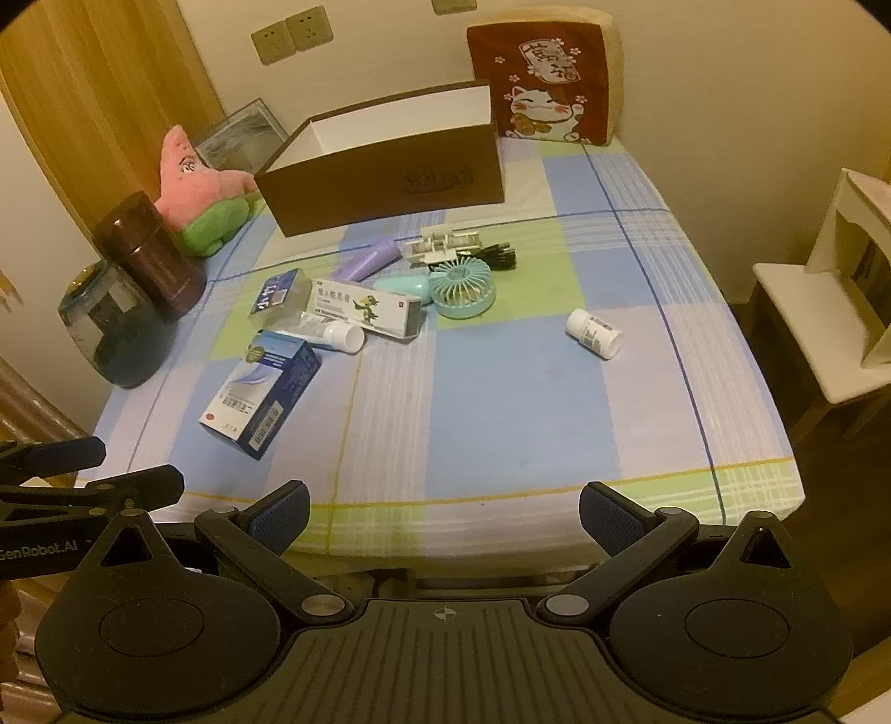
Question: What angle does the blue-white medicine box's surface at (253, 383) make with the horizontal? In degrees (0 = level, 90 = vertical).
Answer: 1°.

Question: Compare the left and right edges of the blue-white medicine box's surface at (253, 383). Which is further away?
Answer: Left.

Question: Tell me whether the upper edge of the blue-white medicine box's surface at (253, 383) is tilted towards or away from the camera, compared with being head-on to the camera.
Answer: Away.

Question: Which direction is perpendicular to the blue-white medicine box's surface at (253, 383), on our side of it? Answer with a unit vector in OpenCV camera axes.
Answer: (-0.18, -0.63, -0.76)

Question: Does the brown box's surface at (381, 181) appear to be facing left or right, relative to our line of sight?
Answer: Left.

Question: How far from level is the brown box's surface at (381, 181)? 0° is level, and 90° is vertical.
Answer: 87°.

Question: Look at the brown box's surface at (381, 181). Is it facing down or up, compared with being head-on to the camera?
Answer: Down.

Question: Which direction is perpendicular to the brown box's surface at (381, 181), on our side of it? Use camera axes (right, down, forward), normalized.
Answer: (-0.08, 0.82, -0.57)

